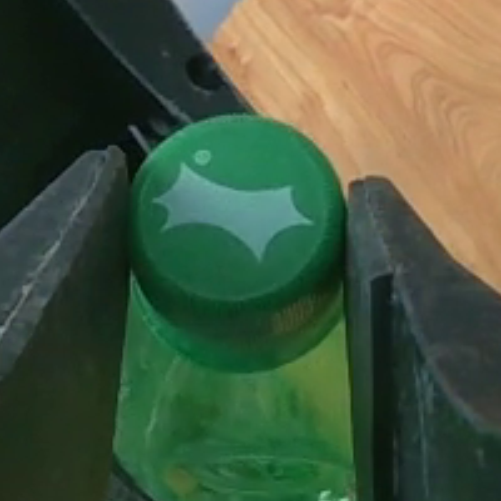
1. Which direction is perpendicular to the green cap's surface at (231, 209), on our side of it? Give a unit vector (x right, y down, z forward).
[-0.12, -0.34, -0.93]
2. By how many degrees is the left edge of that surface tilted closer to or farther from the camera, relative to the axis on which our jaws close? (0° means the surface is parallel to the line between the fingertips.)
4 degrees farther
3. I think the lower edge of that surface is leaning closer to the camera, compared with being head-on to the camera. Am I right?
yes
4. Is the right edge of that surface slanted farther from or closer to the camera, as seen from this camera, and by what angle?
8 degrees closer
